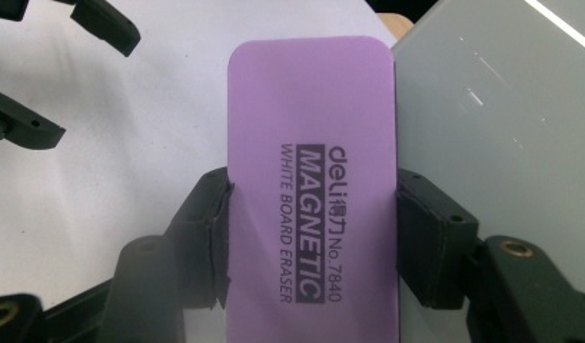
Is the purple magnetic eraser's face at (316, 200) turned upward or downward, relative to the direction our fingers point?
upward

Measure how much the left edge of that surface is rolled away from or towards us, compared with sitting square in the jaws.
7° away from us

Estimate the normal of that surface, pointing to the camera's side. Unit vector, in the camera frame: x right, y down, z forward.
[-0.08, -0.04, -1.00]

